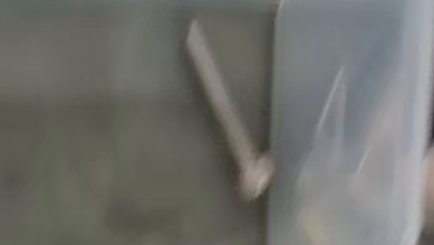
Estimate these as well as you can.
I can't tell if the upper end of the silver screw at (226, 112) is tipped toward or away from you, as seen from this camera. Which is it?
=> away from me
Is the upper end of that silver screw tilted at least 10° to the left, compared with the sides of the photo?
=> yes
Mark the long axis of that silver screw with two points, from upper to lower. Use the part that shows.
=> (186, 24) and (264, 195)
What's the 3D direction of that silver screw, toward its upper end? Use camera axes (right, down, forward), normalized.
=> (-0.49, -0.83, 0.26)
